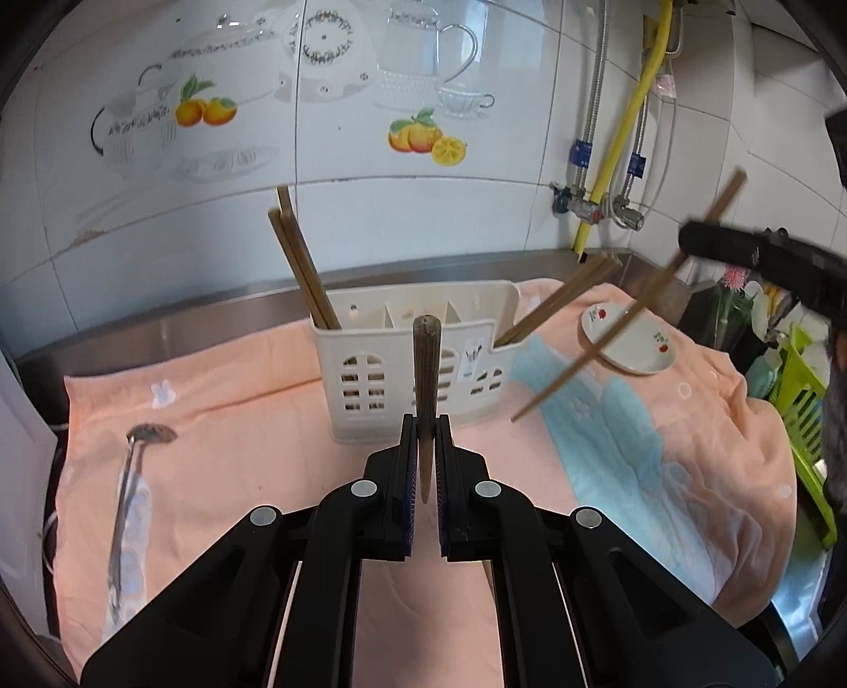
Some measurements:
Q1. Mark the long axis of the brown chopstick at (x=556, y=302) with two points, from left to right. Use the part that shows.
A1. (x=496, y=349) and (x=614, y=255)

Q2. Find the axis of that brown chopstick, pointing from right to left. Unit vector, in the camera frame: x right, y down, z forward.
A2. (-0.37, 0.42, 0.83)

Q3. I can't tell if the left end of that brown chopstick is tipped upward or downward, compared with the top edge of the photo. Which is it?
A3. down

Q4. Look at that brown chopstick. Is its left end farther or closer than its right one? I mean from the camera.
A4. farther

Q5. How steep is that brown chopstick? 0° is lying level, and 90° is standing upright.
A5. 60°

